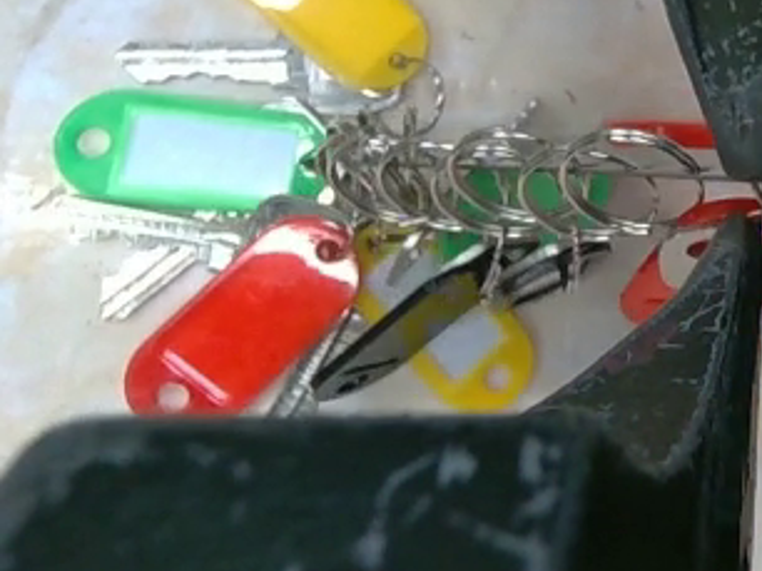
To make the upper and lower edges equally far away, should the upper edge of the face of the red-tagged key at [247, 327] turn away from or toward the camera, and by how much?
Turn it 2 degrees away from the camera.

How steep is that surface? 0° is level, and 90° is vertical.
6 degrees.

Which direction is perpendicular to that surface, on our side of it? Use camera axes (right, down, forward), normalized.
[-0.06, 0.00, -1.00]

